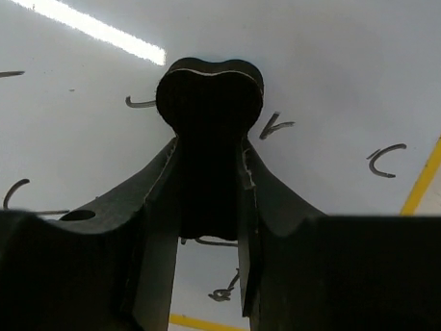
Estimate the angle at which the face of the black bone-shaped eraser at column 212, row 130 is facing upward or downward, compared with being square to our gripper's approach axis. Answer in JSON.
{"direction": "up", "degrees": 33}
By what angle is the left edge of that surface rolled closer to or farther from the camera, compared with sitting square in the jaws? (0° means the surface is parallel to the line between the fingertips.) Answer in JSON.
{"direction": "farther", "degrees": 7}
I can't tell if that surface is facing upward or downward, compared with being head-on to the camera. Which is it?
Down.
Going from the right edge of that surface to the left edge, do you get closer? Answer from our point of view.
No.
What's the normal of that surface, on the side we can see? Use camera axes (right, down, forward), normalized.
[-0.13, 0.45, -0.88]
